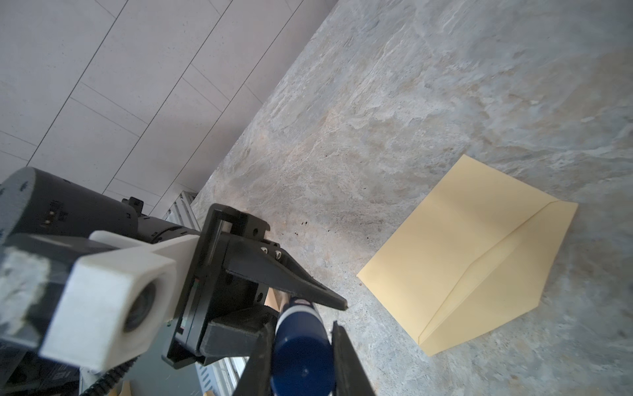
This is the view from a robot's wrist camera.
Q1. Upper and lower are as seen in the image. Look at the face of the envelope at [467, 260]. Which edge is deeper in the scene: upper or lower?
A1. The upper edge.

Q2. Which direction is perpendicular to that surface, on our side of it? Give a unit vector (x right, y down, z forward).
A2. x=-0.47, y=-0.37, z=-0.80

